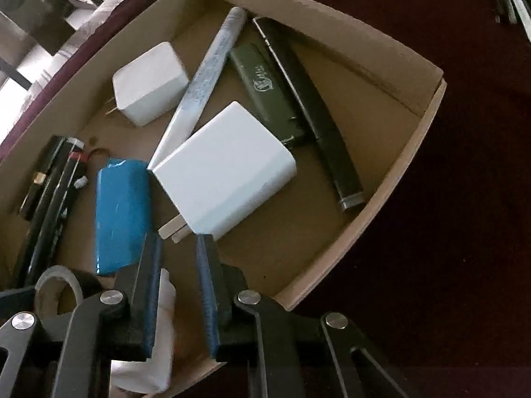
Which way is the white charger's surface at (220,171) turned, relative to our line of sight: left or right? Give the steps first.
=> Normal (right, down, forward): [-0.17, -0.27, -0.95]
Result: Left.
